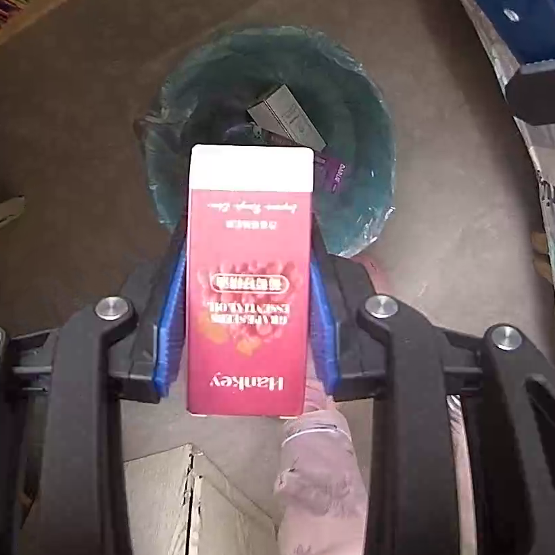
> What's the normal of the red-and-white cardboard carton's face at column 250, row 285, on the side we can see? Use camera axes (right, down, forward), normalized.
(0.07, 0.12, -0.99)
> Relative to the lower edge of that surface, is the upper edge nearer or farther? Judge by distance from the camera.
Nearer
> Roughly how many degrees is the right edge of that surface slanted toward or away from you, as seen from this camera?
0°
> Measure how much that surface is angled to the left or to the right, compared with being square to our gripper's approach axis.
Left by 1°
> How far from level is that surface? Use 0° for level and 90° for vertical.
13°
